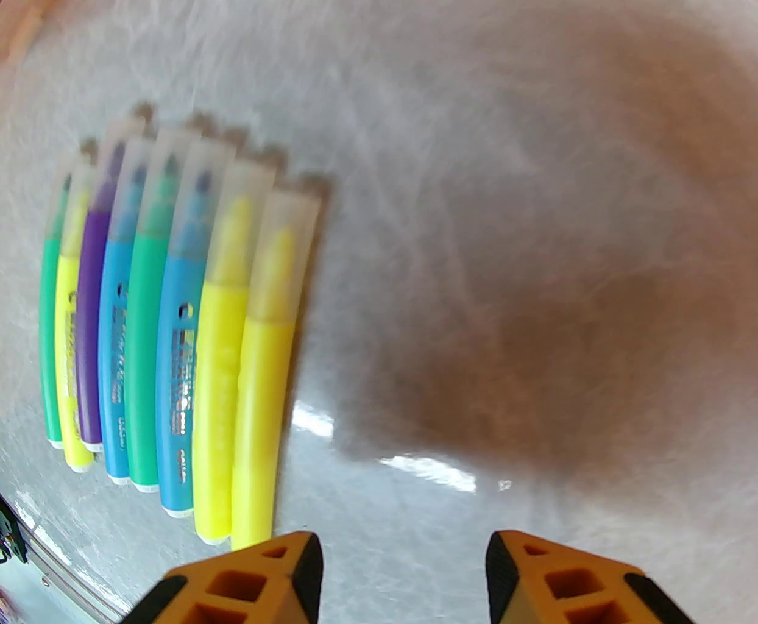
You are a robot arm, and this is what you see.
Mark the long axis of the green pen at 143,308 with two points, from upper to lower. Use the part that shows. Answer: 176,127 and 146,492
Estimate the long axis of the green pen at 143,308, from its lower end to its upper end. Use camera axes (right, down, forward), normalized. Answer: [0.17, -0.98, -0.09]
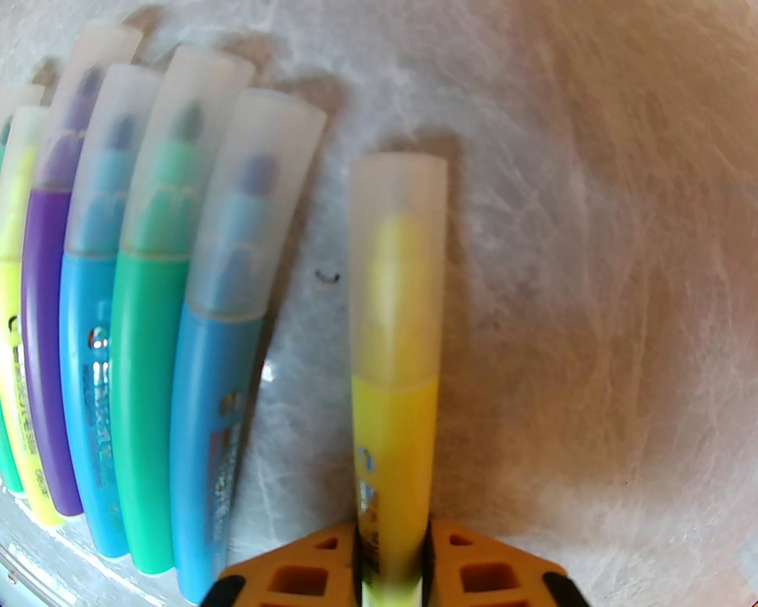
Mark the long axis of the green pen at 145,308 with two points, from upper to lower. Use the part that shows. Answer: 213,50 and 156,574
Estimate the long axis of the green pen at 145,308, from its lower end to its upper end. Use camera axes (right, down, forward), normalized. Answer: [0.28, -0.94, -0.19]
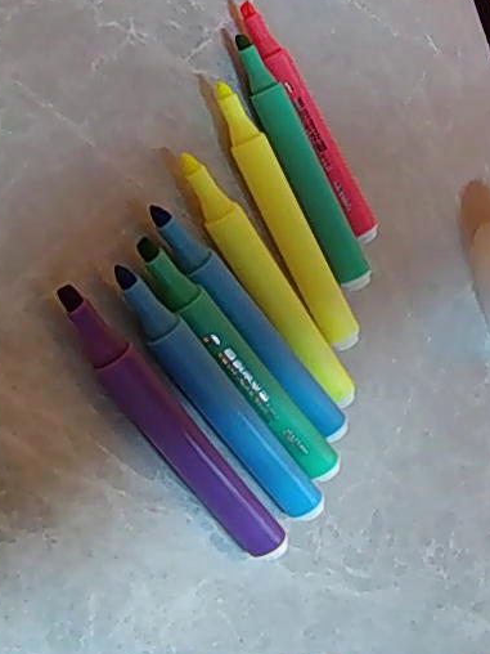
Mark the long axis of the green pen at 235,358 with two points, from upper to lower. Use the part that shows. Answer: 140,240 and 333,474
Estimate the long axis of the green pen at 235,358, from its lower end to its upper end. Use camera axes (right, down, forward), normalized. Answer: [-0.55, -0.70, -0.46]
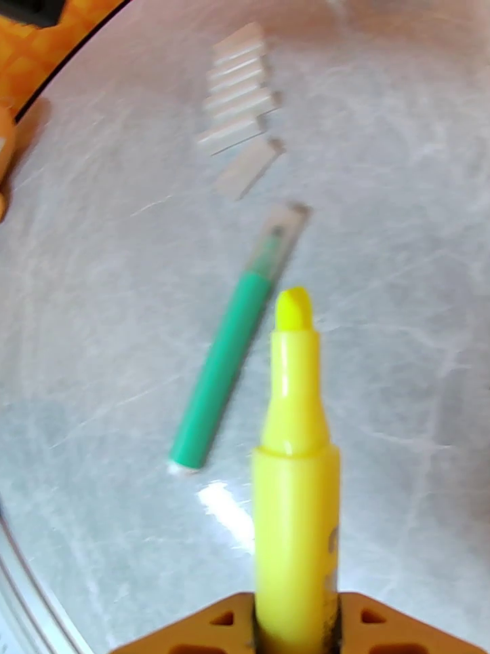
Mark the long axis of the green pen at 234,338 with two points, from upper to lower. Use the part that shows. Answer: 291,203 and 181,475
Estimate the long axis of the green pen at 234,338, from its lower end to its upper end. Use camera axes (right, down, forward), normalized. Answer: [0.36, -0.90, 0.23]
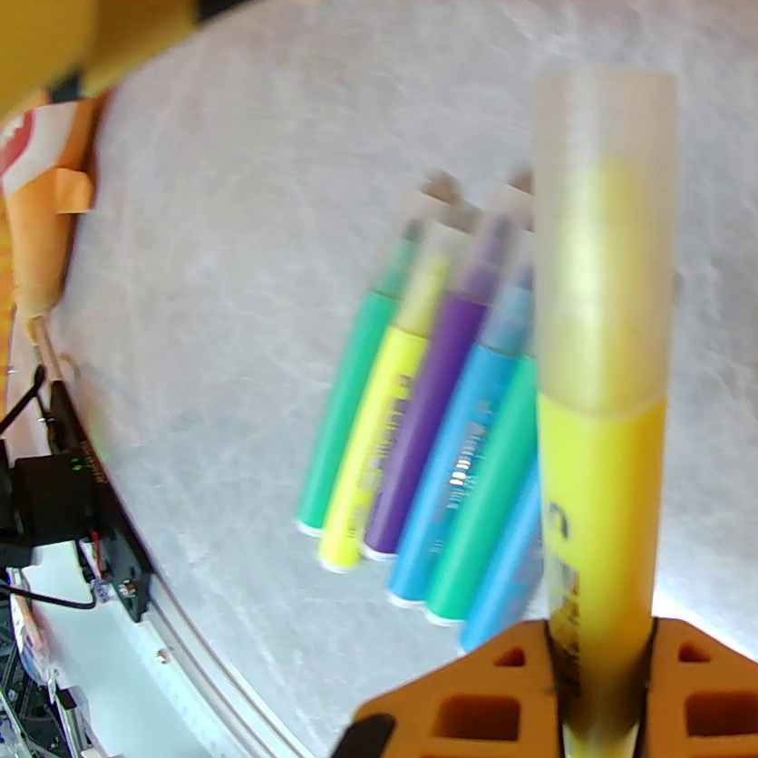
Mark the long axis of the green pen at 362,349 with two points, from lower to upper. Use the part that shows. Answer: 301,532 and 438,170
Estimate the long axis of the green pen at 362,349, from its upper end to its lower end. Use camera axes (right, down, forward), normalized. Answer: [-0.36, 0.91, 0.22]
